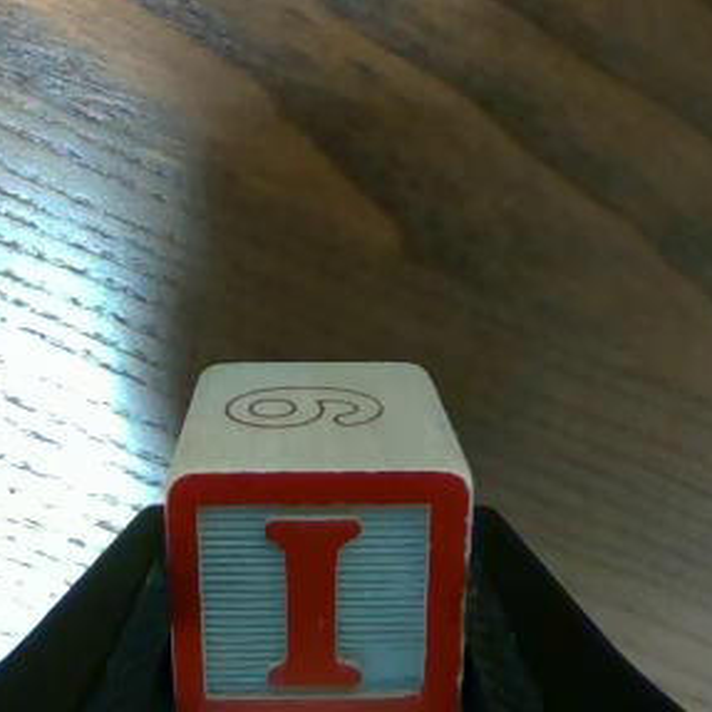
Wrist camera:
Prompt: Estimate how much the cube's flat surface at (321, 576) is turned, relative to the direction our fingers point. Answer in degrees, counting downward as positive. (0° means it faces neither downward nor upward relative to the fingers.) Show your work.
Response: Normal (right, down, forward): x=0.08, y=0.21, z=-0.97
Fingers: x=-0.05, y=-0.54, z=0.84
Result: -20

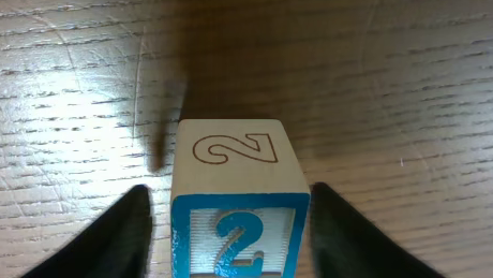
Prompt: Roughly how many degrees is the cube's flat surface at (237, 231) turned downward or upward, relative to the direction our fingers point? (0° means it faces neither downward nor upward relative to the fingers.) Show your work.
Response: Normal (right, down, forward): x=0.12, y=0.57, z=-0.81
Fingers: x=-0.04, y=-0.55, z=0.83
Result: 1° downward

